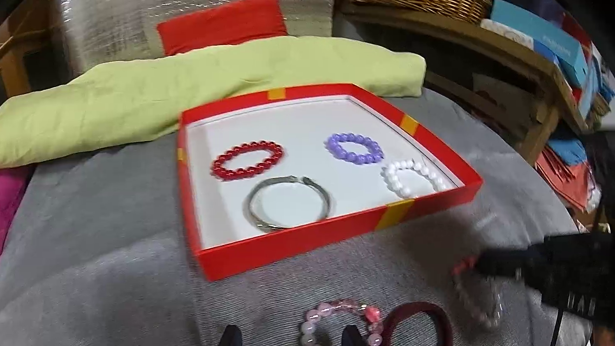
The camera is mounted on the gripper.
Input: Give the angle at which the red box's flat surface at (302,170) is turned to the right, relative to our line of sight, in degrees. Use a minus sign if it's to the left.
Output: 2
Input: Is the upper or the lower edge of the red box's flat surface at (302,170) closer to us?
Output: Lower
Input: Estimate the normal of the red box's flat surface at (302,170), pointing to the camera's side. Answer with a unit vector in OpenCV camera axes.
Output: [0.04, -0.81, -0.58]
